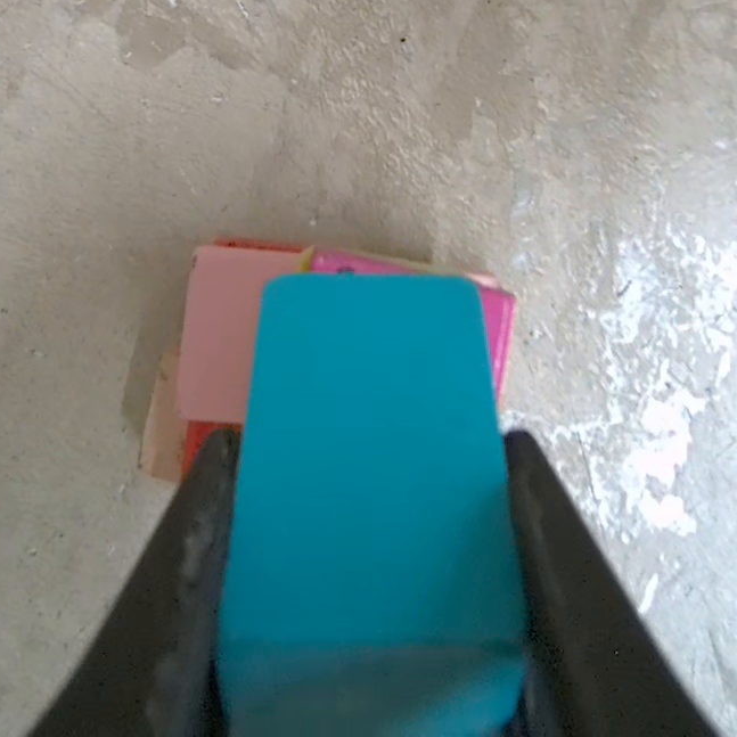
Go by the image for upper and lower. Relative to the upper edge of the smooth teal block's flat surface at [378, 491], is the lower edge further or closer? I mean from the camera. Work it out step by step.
Normal (right, down, forward): x=0.02, y=-0.58, z=-0.82
Result: closer
